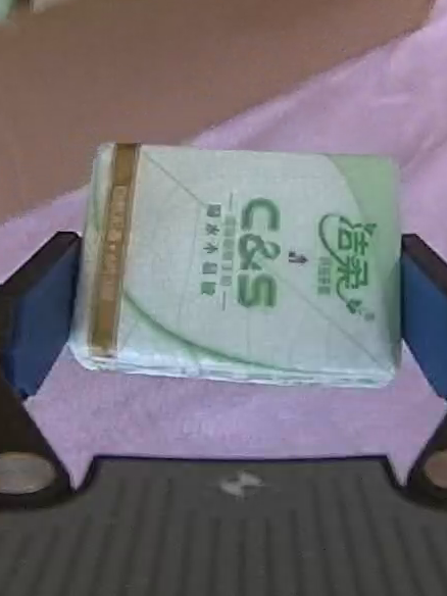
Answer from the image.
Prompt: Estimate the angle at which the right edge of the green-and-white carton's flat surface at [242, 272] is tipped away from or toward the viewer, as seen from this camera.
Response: Away by 1°

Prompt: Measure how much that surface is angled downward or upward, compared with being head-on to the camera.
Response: Up by 18°

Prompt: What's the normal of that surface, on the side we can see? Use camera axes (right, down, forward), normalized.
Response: (0.00, -0.27, -0.96)

